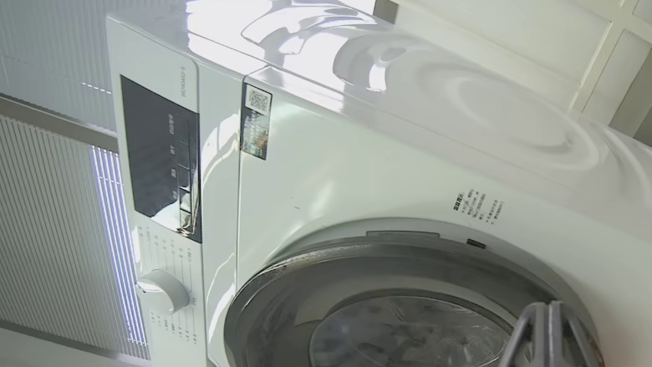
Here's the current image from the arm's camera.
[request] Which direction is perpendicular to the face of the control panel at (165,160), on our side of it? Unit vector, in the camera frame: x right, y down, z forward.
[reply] (-0.48, 0.39, -0.78)
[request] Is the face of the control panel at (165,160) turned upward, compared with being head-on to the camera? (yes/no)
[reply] No
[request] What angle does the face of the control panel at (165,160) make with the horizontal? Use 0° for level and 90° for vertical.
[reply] 84°
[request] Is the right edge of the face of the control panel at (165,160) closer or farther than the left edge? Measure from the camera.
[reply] Closer
